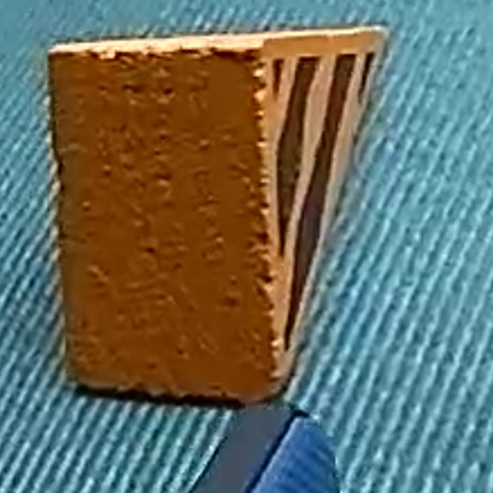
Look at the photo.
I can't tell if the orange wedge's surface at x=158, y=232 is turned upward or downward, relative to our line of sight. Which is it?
Down.
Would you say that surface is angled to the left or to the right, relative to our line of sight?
Left.
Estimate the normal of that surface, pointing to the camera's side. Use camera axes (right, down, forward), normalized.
(-0.44, 0.17, -0.88)
